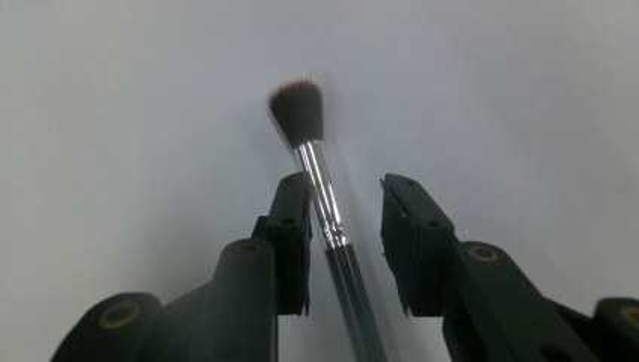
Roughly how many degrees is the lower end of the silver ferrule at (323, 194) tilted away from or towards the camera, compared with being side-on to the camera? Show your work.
Ends: lower (336, 247); upper (309, 141)
Axis, upper to lower (right, down, forward): x=0.24, y=0.96, z=-0.17
Result: Towards by 7 degrees
